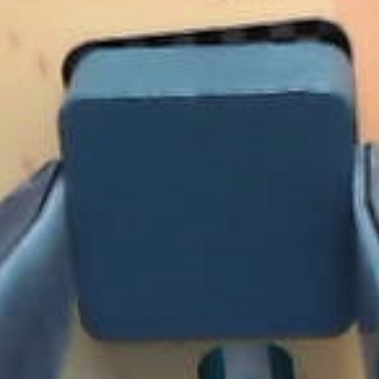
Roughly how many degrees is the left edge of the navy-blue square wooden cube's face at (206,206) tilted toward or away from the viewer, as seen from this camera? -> Away by 6 degrees.
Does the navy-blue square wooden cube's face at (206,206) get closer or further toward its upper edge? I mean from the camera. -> Closer.
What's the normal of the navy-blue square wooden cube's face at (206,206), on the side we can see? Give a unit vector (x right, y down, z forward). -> x=-0.11, y=0.46, z=-0.88
